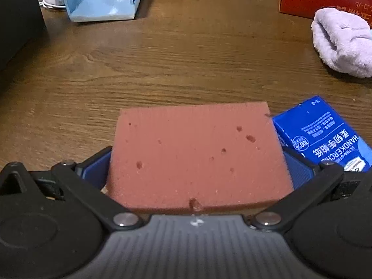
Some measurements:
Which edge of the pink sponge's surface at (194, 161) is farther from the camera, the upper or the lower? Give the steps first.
Normal (right, down, forward): [-0.06, -0.58, -0.81]
Result: upper
